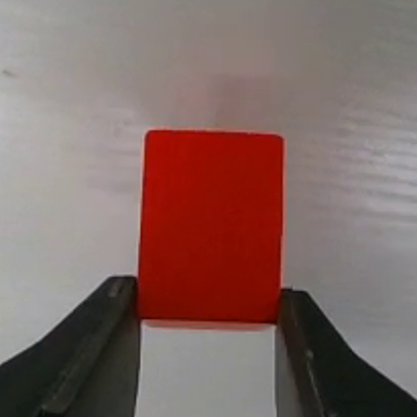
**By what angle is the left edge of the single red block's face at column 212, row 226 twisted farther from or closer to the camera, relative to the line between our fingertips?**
closer by 1°

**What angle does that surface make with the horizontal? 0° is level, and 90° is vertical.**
35°

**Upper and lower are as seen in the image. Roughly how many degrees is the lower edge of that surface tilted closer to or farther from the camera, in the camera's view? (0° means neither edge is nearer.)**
closer by 1°

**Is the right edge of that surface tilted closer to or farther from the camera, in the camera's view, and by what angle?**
closer by 2°

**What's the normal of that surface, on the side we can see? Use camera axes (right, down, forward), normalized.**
(-0.03, -0.04, -1.00)

